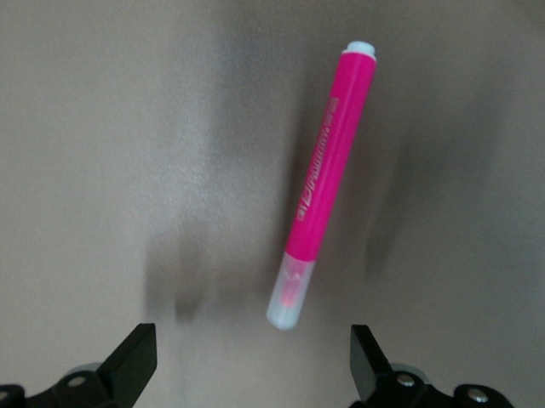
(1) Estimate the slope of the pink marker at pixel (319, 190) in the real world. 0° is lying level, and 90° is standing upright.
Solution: 3 deg.
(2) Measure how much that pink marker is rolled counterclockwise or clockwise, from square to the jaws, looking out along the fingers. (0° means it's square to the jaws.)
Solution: CW by 16 deg.
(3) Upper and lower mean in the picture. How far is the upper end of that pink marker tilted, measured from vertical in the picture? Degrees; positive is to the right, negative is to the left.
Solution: 17
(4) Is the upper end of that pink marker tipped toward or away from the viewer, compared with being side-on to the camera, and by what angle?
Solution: Toward by 10 deg.
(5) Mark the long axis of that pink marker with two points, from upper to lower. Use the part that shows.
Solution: (364, 42) and (277, 328)
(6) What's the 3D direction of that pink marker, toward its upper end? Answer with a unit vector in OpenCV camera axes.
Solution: (0.26, -0.94, -0.22)
